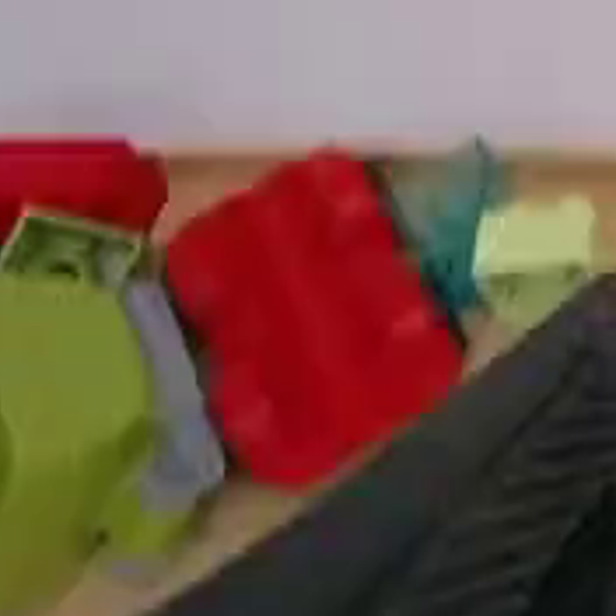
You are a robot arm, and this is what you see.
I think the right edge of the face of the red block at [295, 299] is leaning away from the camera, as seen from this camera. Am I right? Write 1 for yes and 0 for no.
0
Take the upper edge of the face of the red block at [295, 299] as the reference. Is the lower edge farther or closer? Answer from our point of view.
closer
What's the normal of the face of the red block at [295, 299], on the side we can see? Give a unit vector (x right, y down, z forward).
[-0.41, -0.42, -0.81]
